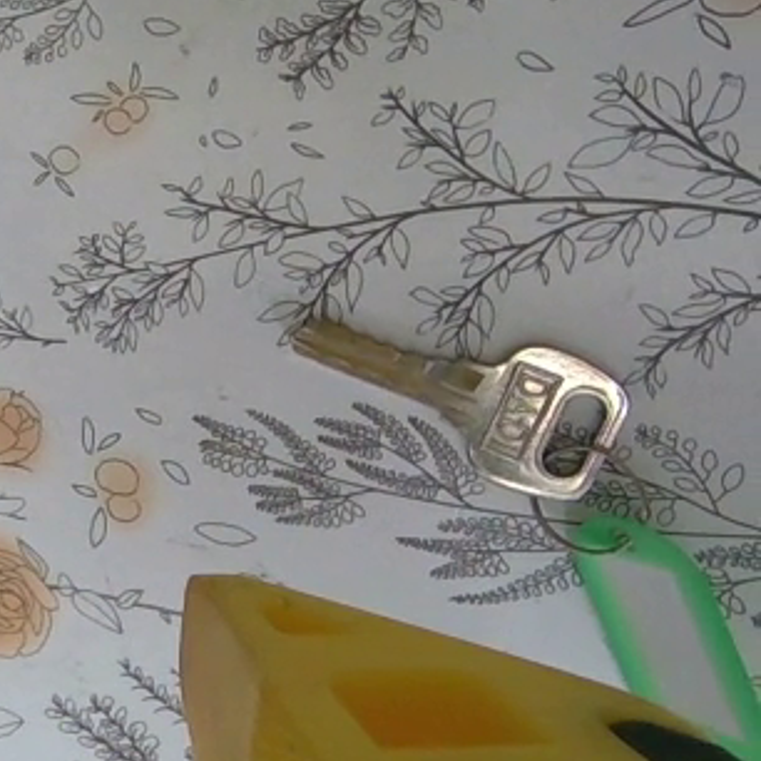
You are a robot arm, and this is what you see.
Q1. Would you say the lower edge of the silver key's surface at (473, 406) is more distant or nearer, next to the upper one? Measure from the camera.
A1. more distant

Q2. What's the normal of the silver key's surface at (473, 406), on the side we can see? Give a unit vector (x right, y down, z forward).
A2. [-0.03, 0.26, -0.97]

